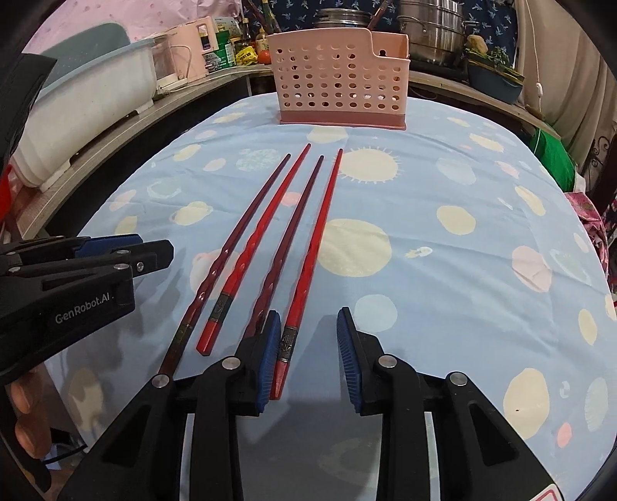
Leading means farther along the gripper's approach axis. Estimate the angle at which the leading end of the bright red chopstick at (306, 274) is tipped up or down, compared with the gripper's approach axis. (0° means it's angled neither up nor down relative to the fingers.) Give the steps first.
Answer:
Ends: upper (340, 149); lower (272, 399)
Axis, lower to upper (right, down, forward): x=0.22, y=-0.76, z=0.61
Fingers: x=0.01, y=-0.22, z=0.98
Result: 39° up
